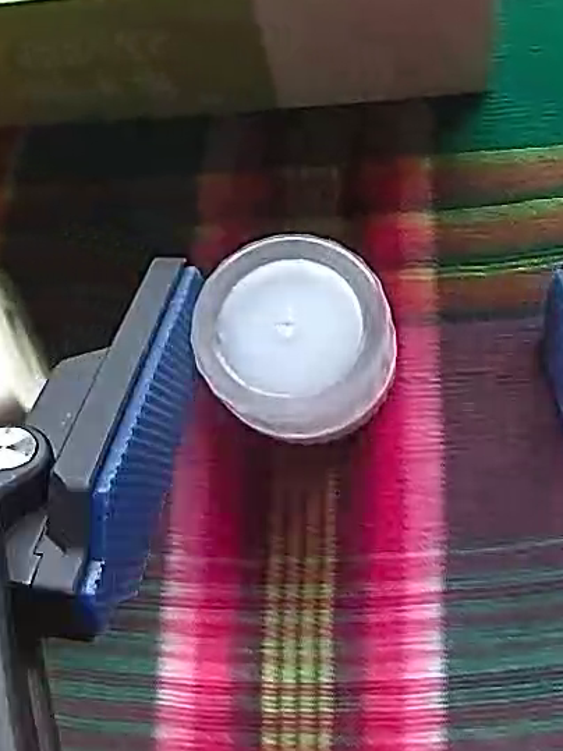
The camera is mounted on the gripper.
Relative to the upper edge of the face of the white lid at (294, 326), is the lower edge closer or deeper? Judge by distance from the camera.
closer
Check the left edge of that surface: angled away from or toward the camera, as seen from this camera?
away from the camera
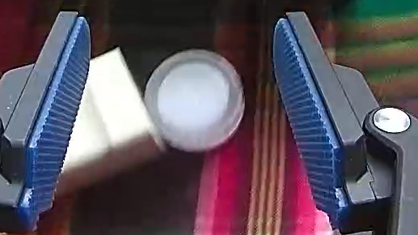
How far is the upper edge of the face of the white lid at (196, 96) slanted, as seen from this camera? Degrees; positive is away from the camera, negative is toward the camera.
15
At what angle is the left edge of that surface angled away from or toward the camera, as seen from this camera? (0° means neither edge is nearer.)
6° away from the camera
